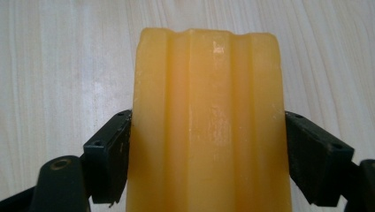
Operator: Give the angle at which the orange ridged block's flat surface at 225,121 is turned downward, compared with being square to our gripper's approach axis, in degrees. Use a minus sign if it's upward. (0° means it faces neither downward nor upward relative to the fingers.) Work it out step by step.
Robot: Normal (right, down, forward): (0.08, -0.18, -0.98)
Fingers: (-0.01, -0.31, 0.95)
Result: -28
